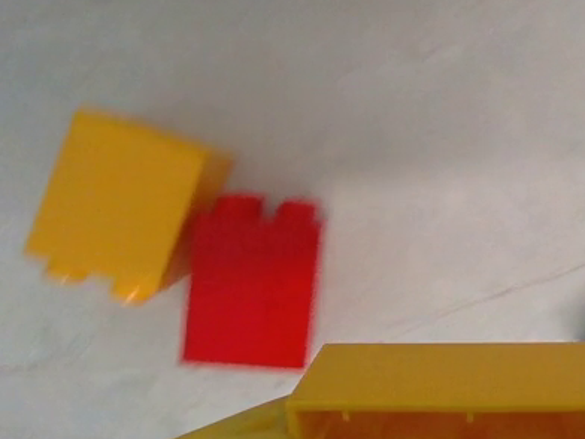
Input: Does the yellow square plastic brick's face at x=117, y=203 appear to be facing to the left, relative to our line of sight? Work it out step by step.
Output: Normal (right, down, forward): [-0.11, 0.08, -0.99]
Result: yes
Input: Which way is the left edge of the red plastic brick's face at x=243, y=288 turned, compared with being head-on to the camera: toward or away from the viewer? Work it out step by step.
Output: Normal (right, down, forward): [-0.12, 0.07, -0.99]
Result: away
